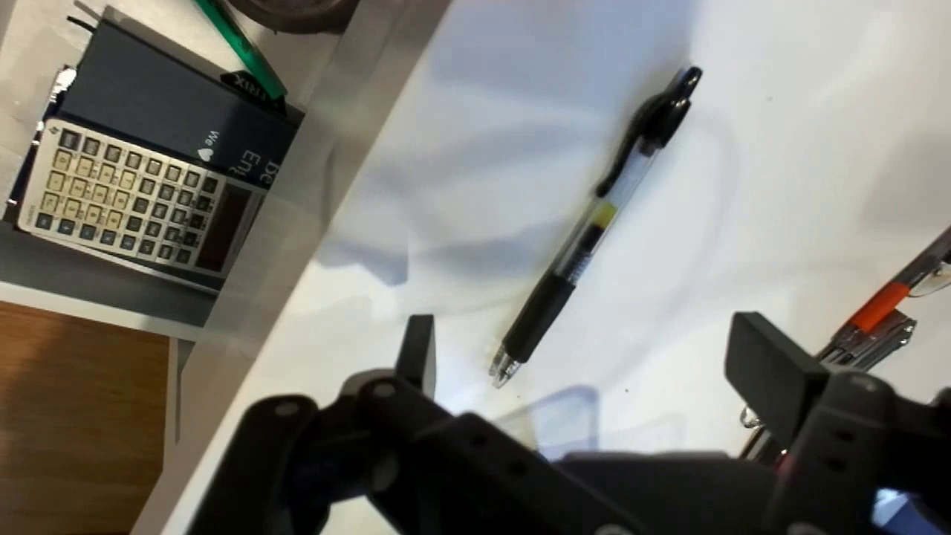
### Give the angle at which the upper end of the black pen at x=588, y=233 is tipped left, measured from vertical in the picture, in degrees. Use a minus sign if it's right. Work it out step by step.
Ends: upper x=692, y=64; lower x=495, y=385
Result: -31

